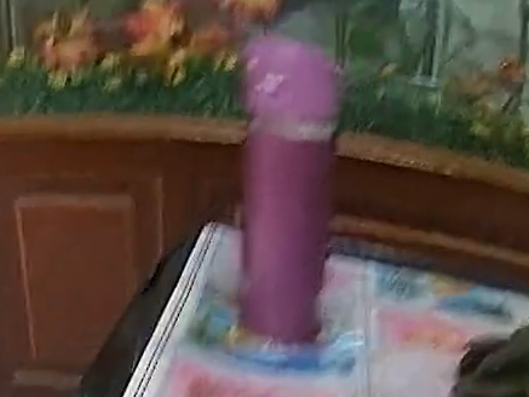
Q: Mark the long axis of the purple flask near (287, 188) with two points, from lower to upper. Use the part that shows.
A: (281, 343) and (287, 35)
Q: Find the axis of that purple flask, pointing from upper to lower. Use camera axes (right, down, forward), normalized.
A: (-0.03, 0.95, 0.31)
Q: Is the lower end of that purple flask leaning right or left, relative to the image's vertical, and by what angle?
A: 1 degree left
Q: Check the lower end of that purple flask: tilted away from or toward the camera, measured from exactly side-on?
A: away from the camera
